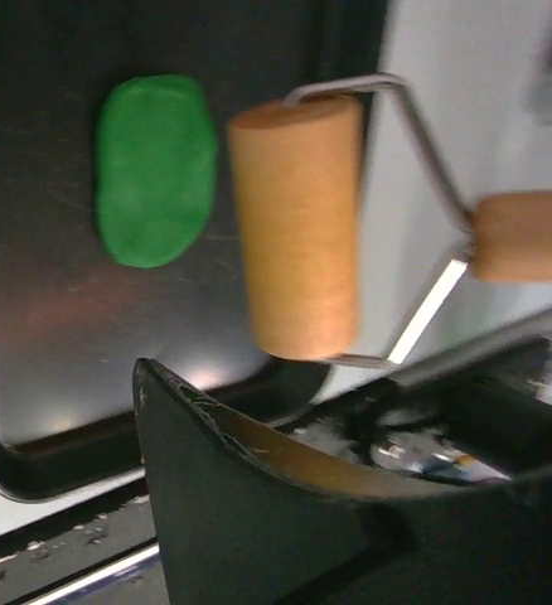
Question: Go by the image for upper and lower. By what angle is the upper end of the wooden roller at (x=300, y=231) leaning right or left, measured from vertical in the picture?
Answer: left by 4 deg

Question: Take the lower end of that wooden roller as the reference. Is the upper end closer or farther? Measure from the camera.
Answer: closer

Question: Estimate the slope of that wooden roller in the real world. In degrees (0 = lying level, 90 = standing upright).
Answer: 3 deg

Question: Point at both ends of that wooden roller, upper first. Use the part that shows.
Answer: (x=290, y=98) and (x=309, y=359)

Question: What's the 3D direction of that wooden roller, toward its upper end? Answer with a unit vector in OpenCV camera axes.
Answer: (-0.08, -0.88, -0.46)

